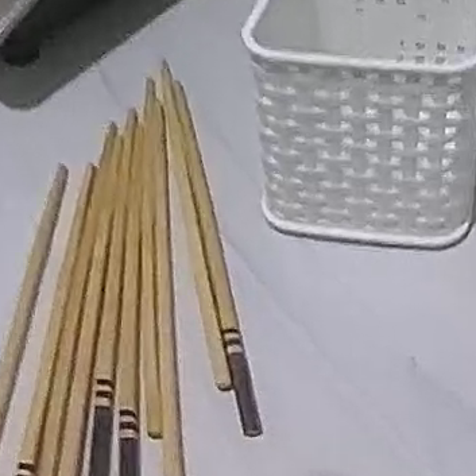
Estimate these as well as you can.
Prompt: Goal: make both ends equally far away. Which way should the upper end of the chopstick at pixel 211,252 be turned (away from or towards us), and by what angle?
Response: turn it 42° towards us

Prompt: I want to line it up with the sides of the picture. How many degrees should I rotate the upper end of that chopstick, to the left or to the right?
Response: turn it 12° to the right

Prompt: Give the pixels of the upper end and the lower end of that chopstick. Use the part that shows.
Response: 174,64 and 254,435

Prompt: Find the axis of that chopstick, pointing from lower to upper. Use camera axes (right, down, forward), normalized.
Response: (-0.17, -0.75, 0.64)

